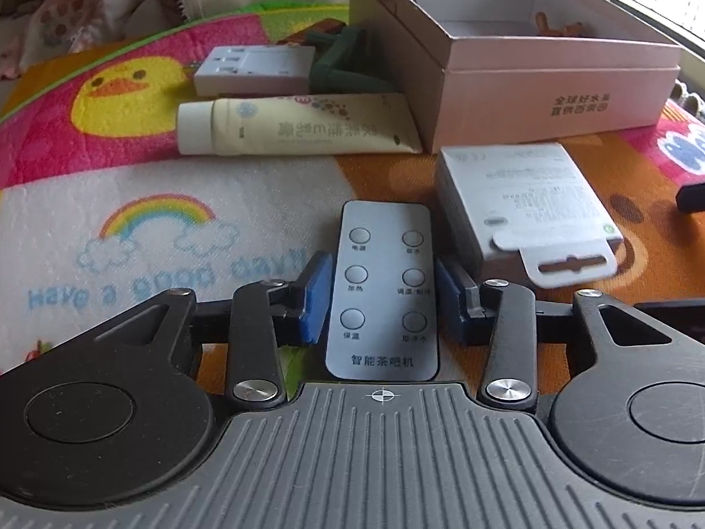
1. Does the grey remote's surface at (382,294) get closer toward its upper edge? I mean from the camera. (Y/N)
N
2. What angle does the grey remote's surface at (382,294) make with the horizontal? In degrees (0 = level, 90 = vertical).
7°
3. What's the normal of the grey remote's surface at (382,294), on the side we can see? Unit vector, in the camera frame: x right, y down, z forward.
[-0.03, -0.54, -0.84]
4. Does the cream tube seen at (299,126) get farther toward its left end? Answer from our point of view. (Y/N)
N
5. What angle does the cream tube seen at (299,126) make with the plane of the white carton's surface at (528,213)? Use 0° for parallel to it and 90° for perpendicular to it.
6°
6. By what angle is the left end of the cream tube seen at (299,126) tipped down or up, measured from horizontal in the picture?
Down by 2°
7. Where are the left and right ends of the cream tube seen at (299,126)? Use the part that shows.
(178,132) and (421,122)
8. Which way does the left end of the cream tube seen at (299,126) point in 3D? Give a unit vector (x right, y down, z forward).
[-0.97, 0.12, -0.23]
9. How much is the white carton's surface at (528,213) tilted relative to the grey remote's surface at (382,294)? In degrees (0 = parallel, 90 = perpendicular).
6°
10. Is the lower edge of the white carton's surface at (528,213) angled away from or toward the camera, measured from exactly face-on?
Toward
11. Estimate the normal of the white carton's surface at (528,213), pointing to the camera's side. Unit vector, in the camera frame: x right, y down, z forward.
[-0.01, -0.62, -0.78]
